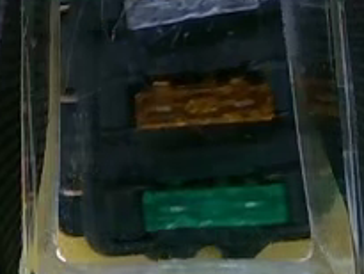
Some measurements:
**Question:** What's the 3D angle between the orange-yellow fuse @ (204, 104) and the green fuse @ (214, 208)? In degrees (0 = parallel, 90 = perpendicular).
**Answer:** 2°.

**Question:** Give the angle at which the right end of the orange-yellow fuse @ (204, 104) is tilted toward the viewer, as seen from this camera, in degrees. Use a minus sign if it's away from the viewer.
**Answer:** -2

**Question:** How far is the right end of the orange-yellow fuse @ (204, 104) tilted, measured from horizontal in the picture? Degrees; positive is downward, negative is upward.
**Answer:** -5

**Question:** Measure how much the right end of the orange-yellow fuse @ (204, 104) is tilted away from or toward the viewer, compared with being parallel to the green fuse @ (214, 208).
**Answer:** Toward by 2°.

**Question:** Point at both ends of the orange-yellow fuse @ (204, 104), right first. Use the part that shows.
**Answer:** (274, 98) and (134, 110)

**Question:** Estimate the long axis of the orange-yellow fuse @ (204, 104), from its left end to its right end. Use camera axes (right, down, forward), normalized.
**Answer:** (1.00, -0.09, 0.00)

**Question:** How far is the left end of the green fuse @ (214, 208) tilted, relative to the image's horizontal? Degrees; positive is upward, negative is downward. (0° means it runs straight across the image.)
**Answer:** -2

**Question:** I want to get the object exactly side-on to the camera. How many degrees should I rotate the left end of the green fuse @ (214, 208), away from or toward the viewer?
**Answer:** Turn it away from the viewer by 4°.

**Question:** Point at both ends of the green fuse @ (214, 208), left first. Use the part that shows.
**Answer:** (142, 210) and (287, 204)

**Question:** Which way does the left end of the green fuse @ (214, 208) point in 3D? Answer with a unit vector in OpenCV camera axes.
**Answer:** (-1.00, 0.06, -0.03)

